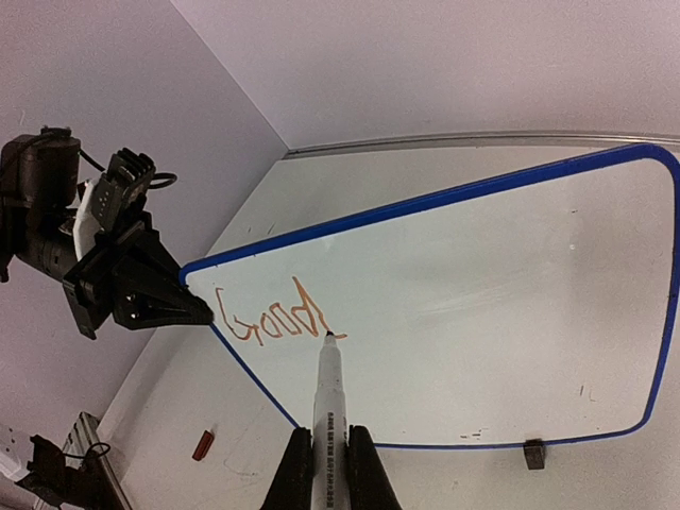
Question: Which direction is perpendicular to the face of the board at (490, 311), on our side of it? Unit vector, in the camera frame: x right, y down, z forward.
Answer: [-0.31, 0.55, -0.77]

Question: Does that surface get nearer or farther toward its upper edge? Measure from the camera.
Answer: Nearer.

